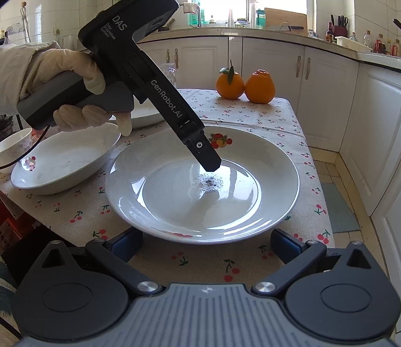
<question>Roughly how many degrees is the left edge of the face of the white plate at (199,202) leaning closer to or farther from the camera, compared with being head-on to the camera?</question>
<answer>3° closer to the camera</answer>
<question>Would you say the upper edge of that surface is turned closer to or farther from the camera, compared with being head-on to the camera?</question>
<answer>Farther from the camera</answer>
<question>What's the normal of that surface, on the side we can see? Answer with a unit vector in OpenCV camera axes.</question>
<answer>(0.04, -0.84, -0.53)</answer>
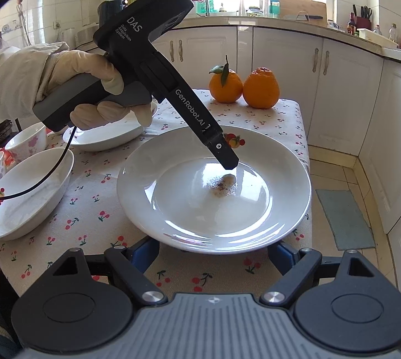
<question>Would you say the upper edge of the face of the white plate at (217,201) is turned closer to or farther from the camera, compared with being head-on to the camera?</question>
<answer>Farther from the camera</answer>
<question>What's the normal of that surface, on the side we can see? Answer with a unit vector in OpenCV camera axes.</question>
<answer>(-0.04, -0.74, -0.67)</answer>
